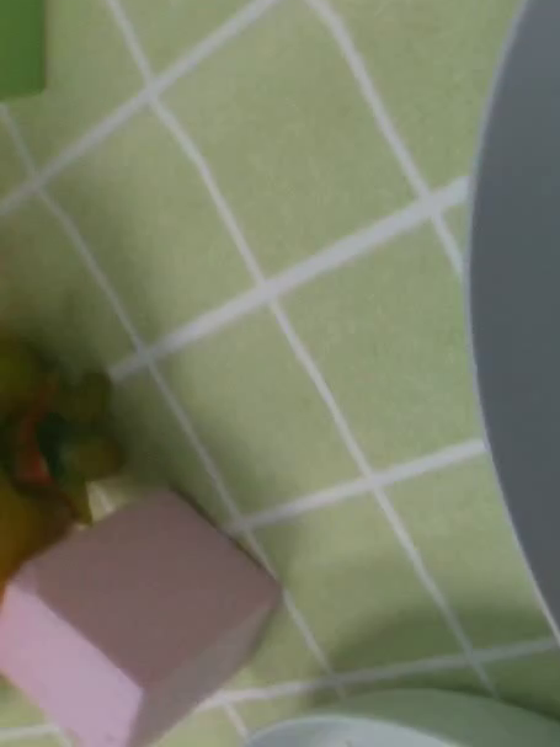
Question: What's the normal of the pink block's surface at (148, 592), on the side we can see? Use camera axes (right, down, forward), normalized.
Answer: (0.25, -0.66, -0.71)

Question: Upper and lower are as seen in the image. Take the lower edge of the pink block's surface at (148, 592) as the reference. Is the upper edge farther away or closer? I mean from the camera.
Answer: Farther away

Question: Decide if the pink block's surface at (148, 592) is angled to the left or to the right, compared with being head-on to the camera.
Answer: Right

